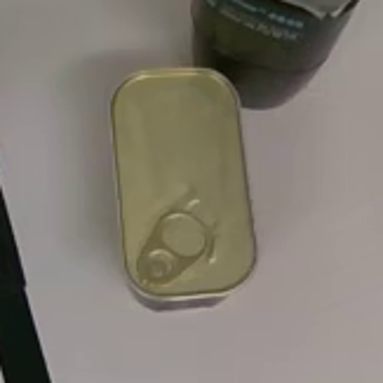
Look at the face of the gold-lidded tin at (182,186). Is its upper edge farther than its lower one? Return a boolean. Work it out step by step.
Normal (right, down, forward): (0.06, -0.25, -0.97)
Result: true
